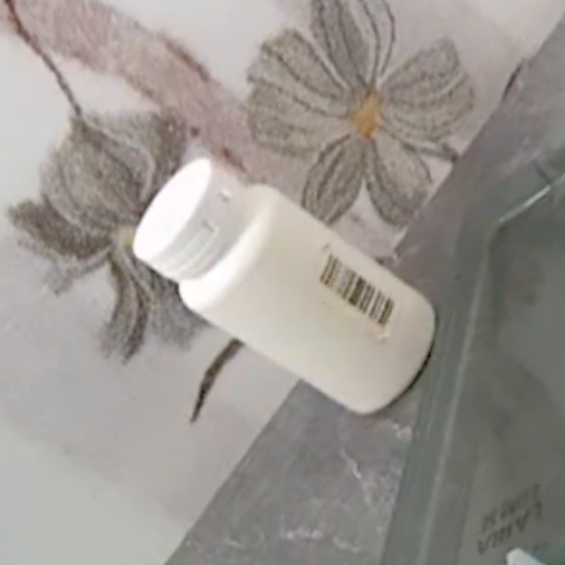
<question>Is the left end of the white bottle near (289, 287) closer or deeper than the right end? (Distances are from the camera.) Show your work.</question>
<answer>Ends: left (155, 197); right (417, 373)
Axis, right to left (right, down, forward): x=-0.78, y=-0.52, z=-0.34
Result: Closer.</answer>
